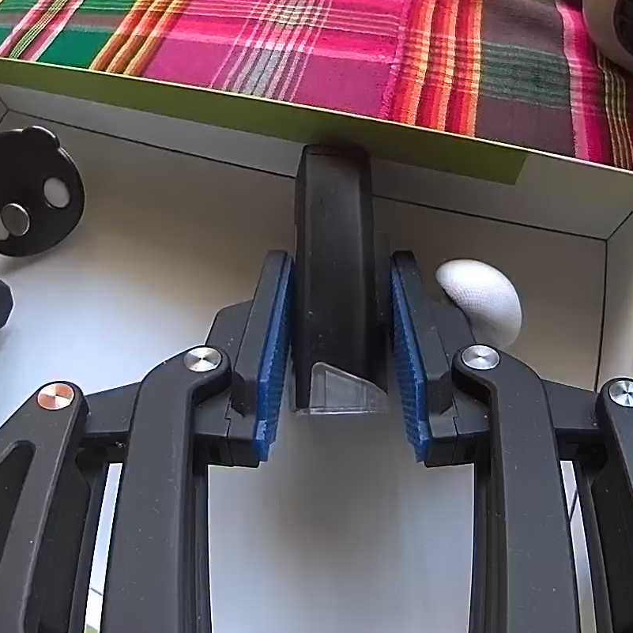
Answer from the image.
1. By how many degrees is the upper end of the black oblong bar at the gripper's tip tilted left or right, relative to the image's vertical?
1° left
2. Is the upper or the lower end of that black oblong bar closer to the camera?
lower
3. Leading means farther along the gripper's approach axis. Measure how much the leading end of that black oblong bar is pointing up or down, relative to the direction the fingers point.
40° up
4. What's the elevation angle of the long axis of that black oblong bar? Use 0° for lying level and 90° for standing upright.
1°
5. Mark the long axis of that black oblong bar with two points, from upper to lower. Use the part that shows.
<336, 143> and <339, 410>
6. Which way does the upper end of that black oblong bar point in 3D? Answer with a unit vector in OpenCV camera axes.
[0.01, -0.97, 0.25]
